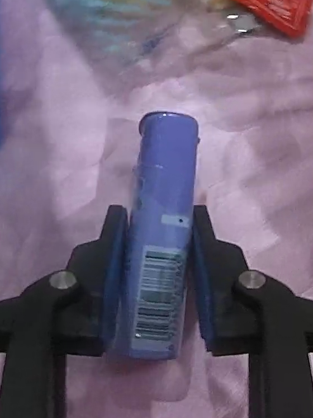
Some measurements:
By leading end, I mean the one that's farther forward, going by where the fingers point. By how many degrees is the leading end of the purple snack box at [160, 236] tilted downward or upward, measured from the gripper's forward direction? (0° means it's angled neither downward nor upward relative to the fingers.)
Upward by 53°.
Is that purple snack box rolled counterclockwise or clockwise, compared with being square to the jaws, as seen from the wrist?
Clockwise.
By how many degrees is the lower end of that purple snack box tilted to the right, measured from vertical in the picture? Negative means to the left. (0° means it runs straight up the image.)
-6
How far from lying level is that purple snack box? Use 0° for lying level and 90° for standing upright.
5°.
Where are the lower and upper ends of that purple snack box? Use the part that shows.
[145, 359] and [173, 112]
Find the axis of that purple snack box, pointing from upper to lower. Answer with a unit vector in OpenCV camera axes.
(-0.11, 0.98, -0.14)
